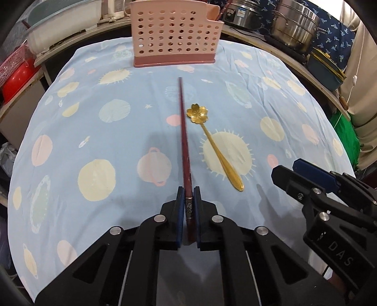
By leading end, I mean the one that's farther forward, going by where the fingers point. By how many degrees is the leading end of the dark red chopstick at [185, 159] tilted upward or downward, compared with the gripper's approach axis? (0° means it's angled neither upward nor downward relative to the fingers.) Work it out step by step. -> Ends: upper [180, 77]; lower [192, 241]
Axis, lower to upper (right, down, forward): [-0.07, -0.82, 0.56]
Fingers: [-0.01, -0.27, 0.96]
Result: upward by 40 deg
